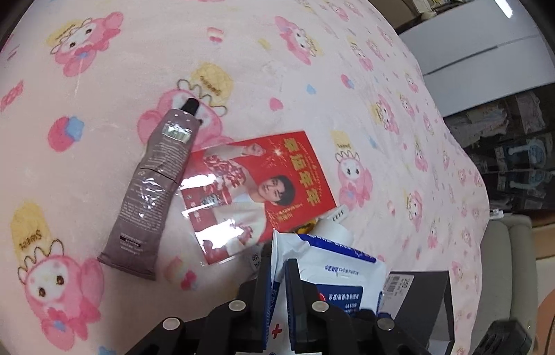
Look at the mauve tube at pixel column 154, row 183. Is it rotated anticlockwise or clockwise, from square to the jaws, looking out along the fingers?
clockwise
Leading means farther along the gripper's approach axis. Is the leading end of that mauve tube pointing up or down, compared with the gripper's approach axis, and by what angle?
63° up
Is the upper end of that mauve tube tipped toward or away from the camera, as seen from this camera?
away from the camera
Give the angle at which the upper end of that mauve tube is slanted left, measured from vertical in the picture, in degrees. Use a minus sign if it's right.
-21
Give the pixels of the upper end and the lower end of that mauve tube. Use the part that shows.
column 194, row 99 and column 128, row 273
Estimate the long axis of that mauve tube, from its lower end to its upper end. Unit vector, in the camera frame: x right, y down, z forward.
[0.26, -0.90, 0.35]
